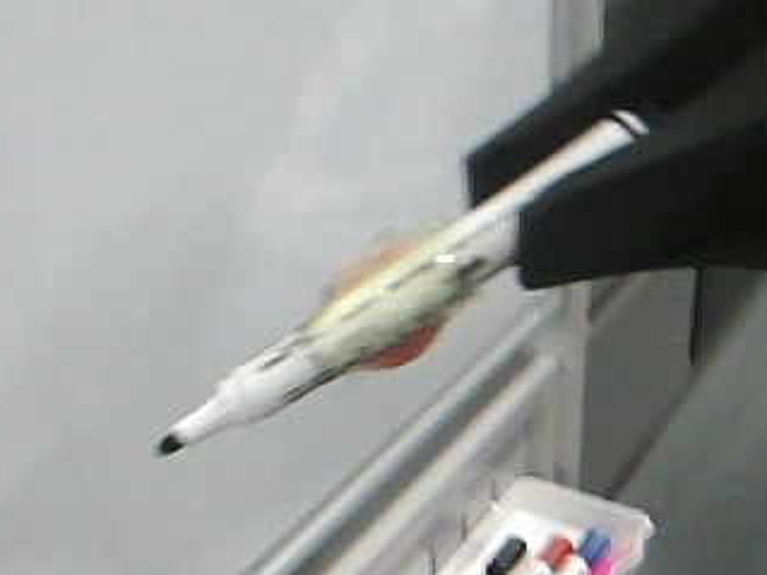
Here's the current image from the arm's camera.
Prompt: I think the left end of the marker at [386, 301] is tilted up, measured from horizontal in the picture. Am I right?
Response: no

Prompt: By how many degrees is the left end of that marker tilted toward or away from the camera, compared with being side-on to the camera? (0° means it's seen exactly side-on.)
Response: 4 degrees toward

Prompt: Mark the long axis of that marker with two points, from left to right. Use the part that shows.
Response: [164, 459] and [641, 121]

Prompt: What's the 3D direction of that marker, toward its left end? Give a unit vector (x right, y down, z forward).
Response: x=-0.82, y=0.57, z=-0.07

